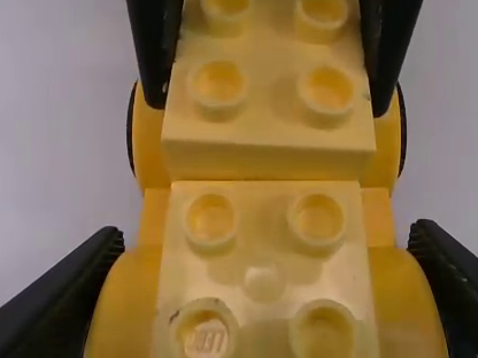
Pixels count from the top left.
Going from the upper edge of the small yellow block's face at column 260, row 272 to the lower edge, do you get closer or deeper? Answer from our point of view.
Closer.
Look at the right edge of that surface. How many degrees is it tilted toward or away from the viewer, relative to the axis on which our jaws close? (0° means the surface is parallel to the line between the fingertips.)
2 degrees away.
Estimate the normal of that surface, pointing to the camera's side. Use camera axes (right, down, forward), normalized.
(-0.03, -0.37, -0.93)
